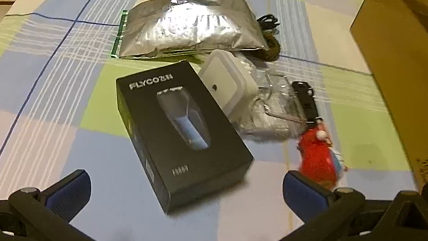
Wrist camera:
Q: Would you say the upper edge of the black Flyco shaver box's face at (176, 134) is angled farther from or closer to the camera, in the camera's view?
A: farther from the camera
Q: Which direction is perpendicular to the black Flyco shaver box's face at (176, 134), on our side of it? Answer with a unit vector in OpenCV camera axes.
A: (0.20, -0.58, -0.79)
